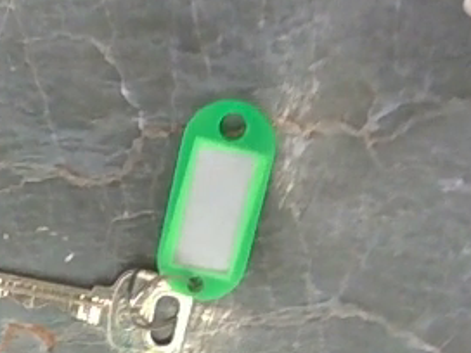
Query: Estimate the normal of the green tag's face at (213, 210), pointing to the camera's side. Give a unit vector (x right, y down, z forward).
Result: x=0.08, y=0.12, z=-0.99
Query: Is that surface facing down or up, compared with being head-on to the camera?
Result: down
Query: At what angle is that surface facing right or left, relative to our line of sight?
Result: 3° right
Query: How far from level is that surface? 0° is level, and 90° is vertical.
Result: 5°
